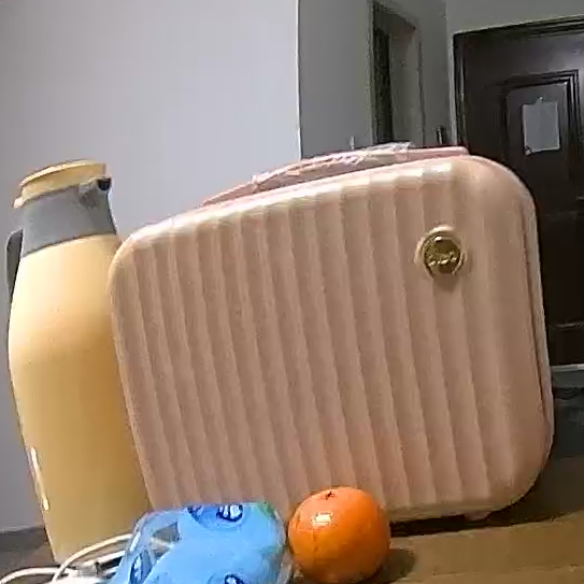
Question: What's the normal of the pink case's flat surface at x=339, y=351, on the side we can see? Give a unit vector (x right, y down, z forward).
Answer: [-0.37, 0.09, -0.92]

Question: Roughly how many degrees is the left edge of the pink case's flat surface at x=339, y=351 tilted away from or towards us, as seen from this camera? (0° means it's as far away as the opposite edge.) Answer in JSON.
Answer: {"direction": "away", "degrees": 19}

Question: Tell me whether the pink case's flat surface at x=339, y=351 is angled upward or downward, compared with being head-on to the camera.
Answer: Down

